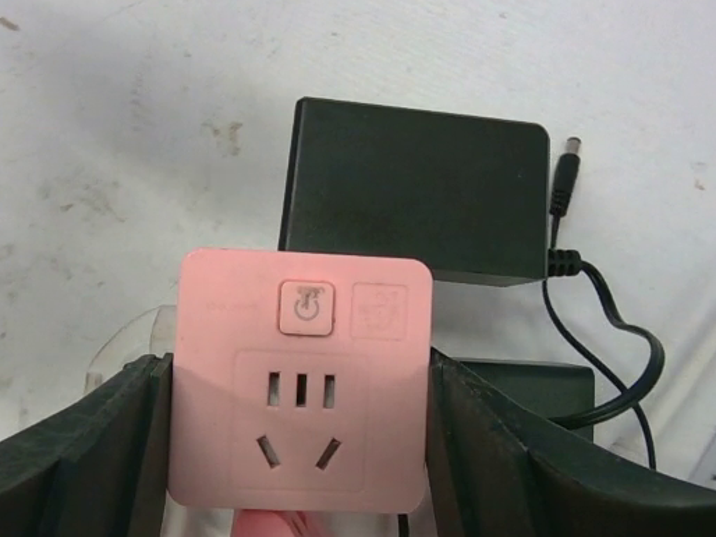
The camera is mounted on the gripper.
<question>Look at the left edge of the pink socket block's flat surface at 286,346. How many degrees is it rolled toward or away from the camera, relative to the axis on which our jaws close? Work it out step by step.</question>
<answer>Normal (right, down, forward): x=0.14, y=-0.16, z=-0.98
Line between the fingertips: x=1.00, y=0.00, z=0.08
Result: Toward by 3 degrees</answer>
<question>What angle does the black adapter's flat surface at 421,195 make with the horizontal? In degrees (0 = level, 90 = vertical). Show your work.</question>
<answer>Normal (right, down, forward): x=0.14, y=-0.18, z=-0.97
Up: x=-0.03, y=-0.27, z=-0.96
Result: 11 degrees</answer>
